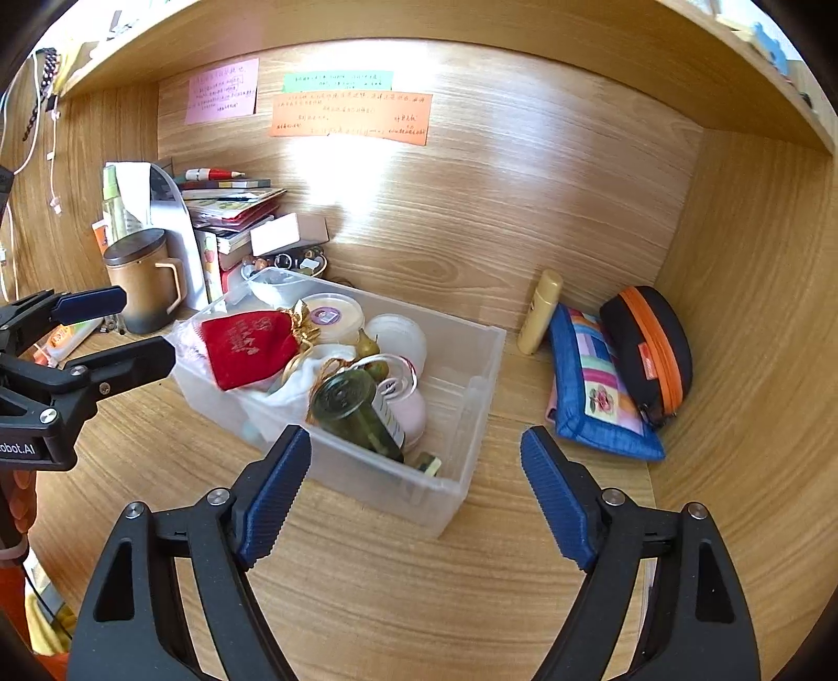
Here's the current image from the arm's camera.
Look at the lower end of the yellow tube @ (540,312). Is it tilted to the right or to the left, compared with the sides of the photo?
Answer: left
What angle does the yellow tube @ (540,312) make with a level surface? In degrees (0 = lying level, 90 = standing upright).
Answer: 88°
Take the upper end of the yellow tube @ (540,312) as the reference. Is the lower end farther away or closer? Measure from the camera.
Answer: farther away
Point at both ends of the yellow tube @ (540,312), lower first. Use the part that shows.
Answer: (524,354) and (554,270)
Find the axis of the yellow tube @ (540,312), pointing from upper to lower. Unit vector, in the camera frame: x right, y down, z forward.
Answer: x=-0.13, y=0.81, z=0.57
